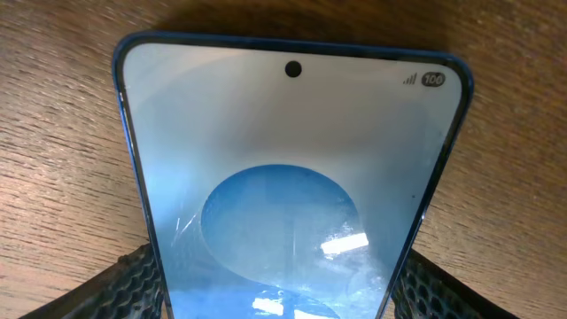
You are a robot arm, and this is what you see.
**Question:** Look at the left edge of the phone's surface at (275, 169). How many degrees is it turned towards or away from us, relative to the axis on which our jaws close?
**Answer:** 0°.

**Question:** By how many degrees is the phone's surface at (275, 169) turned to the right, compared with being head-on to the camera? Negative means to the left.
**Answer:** -1

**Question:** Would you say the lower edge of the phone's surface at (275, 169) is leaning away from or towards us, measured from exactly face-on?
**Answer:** Away from us.

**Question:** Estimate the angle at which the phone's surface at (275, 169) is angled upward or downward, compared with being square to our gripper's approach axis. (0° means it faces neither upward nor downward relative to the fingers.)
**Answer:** Downward by 1°.

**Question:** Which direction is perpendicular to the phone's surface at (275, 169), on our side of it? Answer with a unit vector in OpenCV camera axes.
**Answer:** (0.00, 0.46, -0.89)

